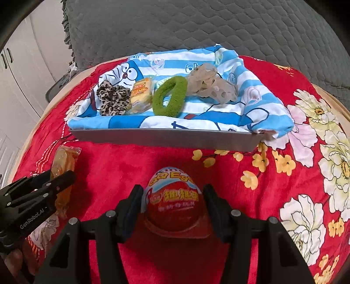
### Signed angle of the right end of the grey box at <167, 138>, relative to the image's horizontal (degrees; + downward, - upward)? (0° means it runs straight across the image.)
2

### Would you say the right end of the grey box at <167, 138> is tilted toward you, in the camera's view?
Yes.

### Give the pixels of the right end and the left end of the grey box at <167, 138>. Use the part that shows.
<264, 144> and <70, 136>

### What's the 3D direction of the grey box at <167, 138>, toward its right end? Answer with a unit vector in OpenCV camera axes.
(0.98, 0.05, -0.18)

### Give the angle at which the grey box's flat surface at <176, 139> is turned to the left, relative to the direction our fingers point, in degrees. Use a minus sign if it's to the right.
12

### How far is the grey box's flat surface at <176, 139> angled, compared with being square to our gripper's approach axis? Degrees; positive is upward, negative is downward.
-41

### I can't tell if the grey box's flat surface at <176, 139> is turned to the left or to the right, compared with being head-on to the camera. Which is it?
To the left.

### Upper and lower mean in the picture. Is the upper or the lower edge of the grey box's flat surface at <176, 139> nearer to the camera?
The upper edge.

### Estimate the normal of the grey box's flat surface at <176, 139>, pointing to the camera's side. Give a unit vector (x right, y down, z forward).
(-0.15, 0.77, -0.62)

